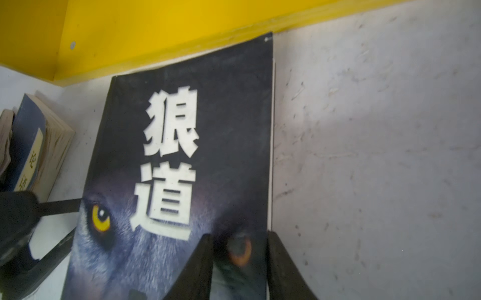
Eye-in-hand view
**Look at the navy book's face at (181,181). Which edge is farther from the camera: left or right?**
left

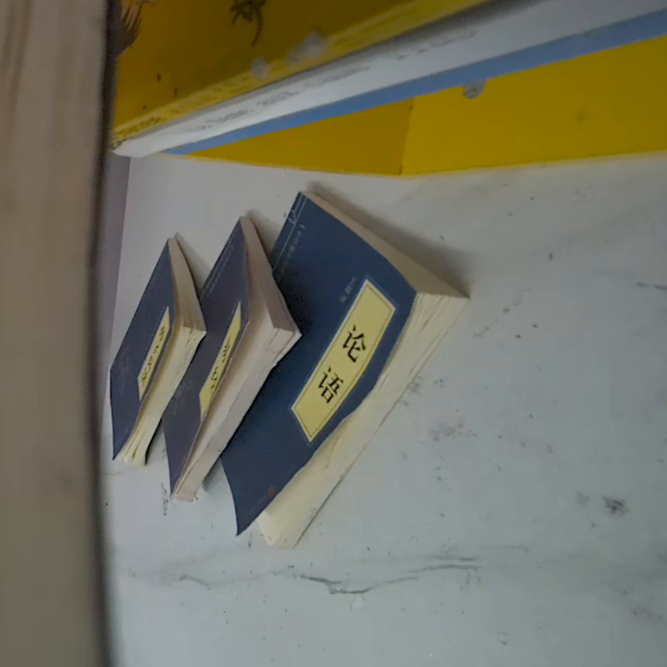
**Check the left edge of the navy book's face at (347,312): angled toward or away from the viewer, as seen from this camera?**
away

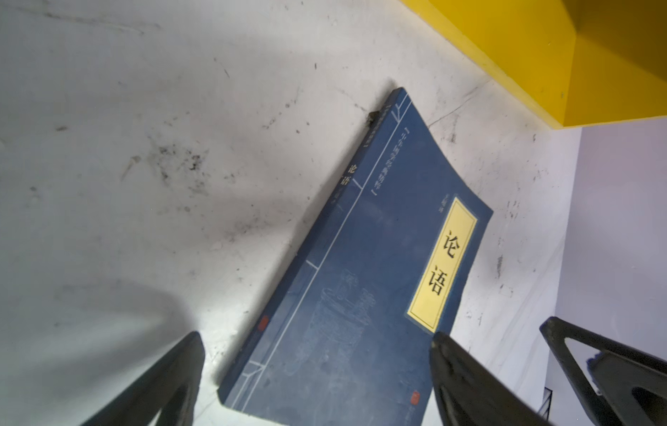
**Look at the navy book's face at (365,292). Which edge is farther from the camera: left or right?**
right

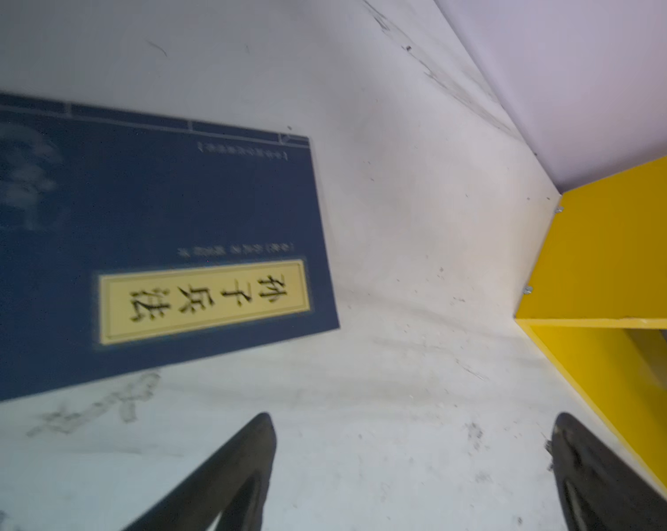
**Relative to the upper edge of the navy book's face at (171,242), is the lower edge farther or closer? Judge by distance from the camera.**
closer

